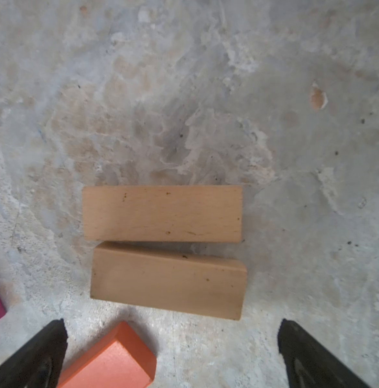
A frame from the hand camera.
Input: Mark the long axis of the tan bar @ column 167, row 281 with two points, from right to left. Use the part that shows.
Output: column 245, row 294 and column 90, row 268
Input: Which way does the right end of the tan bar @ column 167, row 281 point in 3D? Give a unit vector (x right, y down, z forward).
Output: [0.99, 0.15, 0.03]
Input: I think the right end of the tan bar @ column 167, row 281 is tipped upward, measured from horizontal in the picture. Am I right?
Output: no
